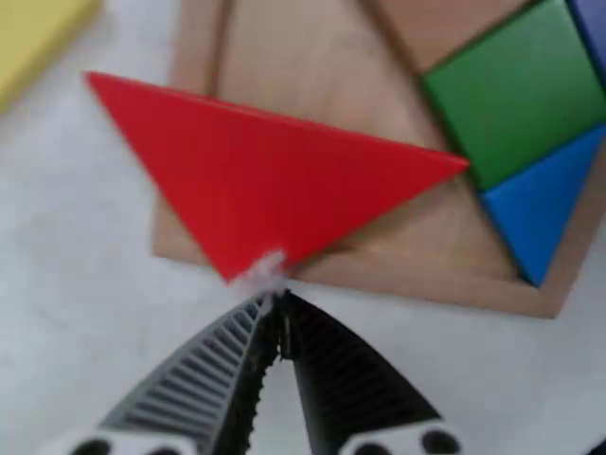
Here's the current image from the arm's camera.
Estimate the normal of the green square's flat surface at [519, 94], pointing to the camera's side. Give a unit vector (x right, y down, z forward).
(-0.04, 0.31, -0.95)
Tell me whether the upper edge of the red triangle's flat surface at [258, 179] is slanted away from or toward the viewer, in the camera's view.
toward
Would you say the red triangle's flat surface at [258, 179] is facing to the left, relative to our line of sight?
yes
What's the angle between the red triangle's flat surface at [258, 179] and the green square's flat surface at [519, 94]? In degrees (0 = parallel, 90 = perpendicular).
4°
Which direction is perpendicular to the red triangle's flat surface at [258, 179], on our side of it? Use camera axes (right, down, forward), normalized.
(-0.09, 0.35, -0.93)
